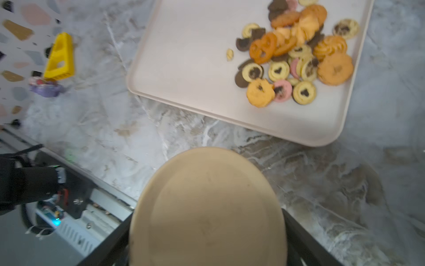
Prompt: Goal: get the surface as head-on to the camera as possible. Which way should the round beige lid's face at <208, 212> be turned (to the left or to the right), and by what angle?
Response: Turn it to the right by 2°.

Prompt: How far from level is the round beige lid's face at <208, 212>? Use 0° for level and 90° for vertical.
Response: 15°.

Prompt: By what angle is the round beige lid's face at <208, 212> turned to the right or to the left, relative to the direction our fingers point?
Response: To the left by 2°.

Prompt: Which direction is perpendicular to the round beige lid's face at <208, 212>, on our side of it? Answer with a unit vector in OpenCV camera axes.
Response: x=-0.01, y=-0.20, z=-0.98

